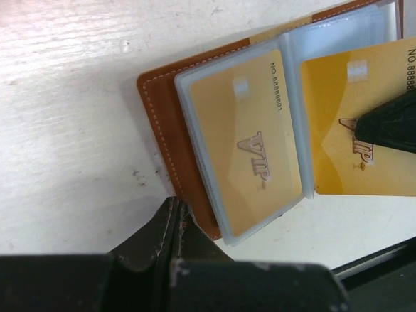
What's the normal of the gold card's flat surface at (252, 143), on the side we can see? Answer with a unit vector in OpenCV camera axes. (0.49, 0.20, -0.85)
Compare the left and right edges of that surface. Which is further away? right
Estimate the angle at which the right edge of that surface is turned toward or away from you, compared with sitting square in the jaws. 26 degrees away
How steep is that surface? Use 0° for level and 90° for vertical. 10 degrees
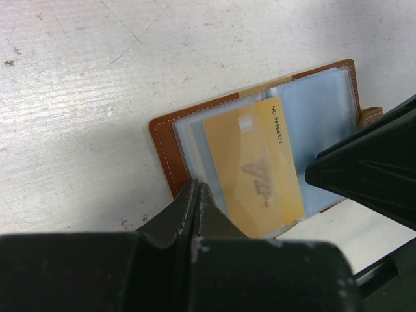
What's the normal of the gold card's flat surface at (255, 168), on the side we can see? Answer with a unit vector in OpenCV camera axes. (0.30, 0.09, -0.95)
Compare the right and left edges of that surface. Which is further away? right
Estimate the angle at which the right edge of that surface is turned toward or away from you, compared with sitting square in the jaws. 18 degrees away
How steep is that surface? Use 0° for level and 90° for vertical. 5 degrees
